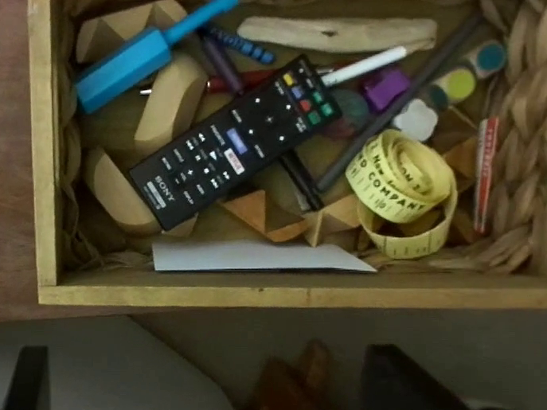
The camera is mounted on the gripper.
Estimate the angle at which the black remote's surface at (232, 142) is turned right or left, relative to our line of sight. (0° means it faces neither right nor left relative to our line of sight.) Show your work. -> Normal (right, down, forward): x=0.22, y=0.08, z=-0.97
Result: 9 degrees right
